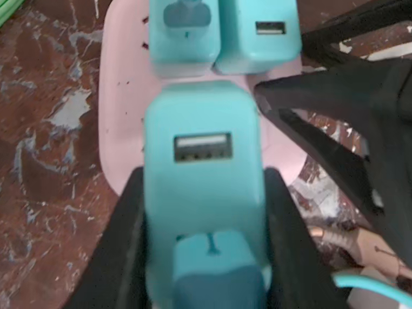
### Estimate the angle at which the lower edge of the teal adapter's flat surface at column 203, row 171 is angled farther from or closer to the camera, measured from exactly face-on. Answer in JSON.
{"direction": "farther", "degrees": 13}

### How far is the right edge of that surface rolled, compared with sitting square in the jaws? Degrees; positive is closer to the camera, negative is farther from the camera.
-2

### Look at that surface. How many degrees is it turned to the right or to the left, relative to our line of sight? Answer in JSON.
{"direction": "right", "degrees": 1}

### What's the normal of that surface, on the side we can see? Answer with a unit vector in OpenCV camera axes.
(0.03, 0.19, -0.98)

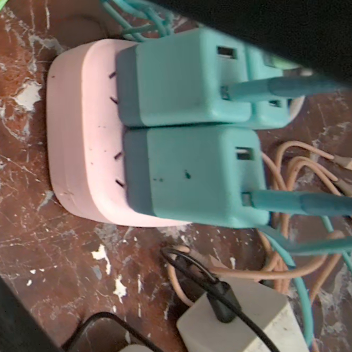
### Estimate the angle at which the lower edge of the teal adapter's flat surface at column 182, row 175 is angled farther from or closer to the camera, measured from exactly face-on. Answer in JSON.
{"direction": "farther", "degrees": 1}

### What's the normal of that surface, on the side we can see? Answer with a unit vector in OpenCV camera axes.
(-0.52, 0.02, -0.85)

